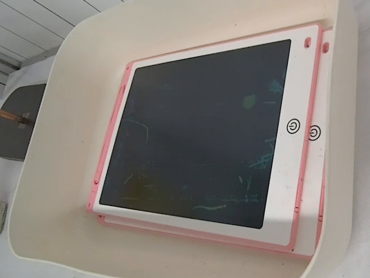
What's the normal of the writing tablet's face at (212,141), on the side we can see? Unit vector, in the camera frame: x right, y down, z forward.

x=-0.70, y=-0.32, z=-0.64

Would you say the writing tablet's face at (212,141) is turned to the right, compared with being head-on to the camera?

No

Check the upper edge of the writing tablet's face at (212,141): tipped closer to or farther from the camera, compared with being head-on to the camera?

Farther

